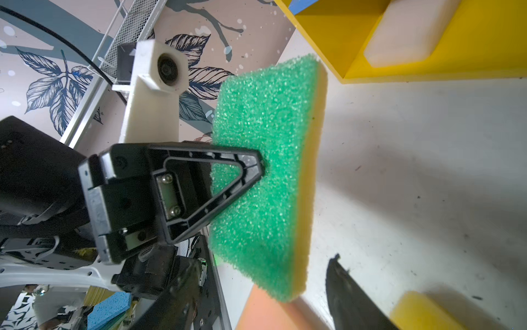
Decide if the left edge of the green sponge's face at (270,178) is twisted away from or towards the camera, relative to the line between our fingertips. Away from the camera
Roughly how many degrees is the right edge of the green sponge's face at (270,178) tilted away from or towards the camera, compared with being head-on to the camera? 33 deg towards the camera
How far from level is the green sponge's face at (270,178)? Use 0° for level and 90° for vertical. 30 deg
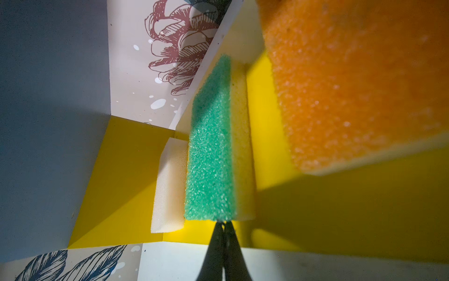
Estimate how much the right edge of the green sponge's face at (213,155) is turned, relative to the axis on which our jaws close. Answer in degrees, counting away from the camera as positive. -58
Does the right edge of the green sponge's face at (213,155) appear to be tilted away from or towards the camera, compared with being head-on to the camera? Towards the camera
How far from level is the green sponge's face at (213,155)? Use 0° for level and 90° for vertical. 2 deg
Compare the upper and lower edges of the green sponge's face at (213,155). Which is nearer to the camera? The lower edge
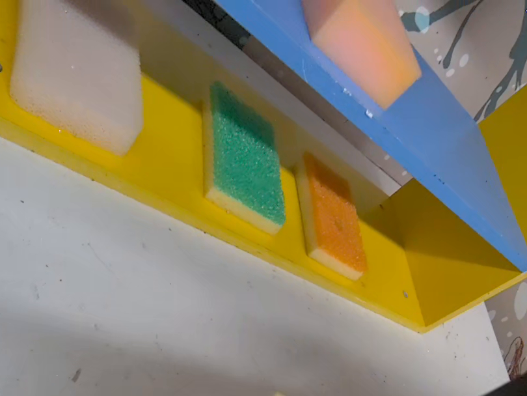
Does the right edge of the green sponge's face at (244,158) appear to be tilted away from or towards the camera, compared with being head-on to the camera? Away from the camera
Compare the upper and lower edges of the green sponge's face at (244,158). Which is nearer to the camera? The lower edge
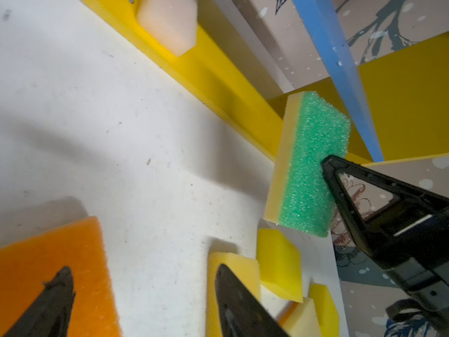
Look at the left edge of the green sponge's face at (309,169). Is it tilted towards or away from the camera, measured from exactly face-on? Towards the camera
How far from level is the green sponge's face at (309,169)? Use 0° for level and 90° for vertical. 25 deg
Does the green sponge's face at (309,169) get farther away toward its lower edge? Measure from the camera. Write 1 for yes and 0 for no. 1
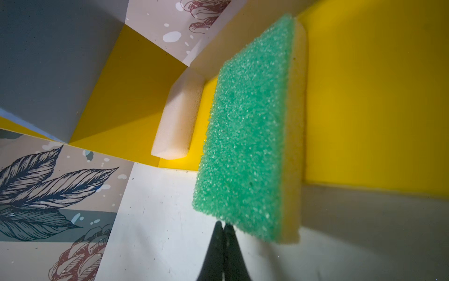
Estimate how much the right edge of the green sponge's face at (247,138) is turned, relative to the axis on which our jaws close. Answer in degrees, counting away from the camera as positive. -50
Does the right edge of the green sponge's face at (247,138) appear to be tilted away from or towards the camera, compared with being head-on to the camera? Towards the camera
